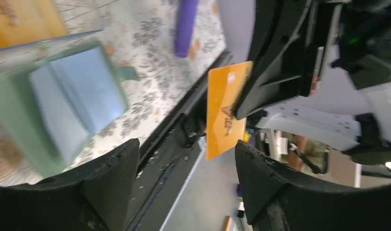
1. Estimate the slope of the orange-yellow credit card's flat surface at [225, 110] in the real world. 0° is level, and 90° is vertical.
30°
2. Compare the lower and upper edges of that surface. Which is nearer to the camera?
upper
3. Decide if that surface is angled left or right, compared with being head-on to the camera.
right
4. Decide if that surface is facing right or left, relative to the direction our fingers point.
right
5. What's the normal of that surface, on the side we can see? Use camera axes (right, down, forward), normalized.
[0.59, 0.34, -0.73]
